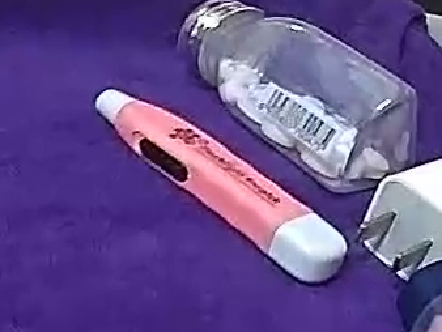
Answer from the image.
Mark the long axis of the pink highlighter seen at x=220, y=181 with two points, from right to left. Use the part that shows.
x=336, y=274 and x=98, y=97
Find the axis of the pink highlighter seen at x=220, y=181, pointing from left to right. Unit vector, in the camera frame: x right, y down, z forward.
(0.69, 0.52, -0.51)
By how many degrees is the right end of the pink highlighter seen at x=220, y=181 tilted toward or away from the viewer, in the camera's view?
Toward the viewer by 31 degrees.
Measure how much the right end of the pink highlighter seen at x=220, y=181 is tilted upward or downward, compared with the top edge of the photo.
Downward by 37 degrees.
